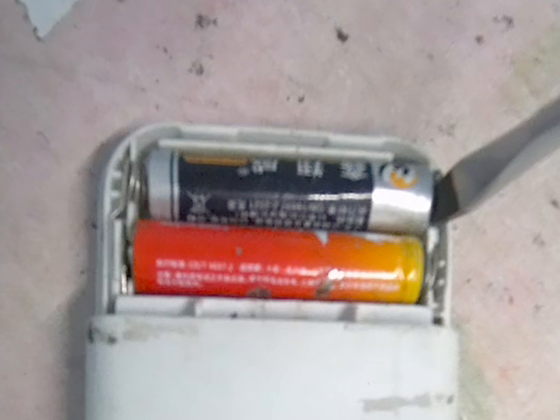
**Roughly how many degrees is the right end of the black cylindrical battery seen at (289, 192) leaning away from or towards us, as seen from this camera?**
away by 9°

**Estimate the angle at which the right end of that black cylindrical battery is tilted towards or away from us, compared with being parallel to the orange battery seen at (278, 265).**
towards by 2°

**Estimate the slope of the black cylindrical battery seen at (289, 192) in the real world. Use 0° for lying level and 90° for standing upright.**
2°

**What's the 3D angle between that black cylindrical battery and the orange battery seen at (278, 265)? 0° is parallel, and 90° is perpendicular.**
2°

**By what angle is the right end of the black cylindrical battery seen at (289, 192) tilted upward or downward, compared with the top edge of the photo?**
down by 4°

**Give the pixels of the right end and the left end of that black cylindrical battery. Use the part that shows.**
(432, 204) and (146, 181)

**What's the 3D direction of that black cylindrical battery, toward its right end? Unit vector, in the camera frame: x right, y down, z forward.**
x=0.99, y=0.07, z=0.13

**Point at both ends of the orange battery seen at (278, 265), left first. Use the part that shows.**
(133, 260) and (424, 271)

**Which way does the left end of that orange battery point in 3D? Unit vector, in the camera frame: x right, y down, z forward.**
x=-0.98, y=-0.05, z=-0.17

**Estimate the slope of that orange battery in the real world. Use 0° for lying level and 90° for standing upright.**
3°

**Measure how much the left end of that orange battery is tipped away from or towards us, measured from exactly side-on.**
towards by 10°

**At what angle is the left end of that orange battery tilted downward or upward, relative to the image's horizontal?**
up by 2°

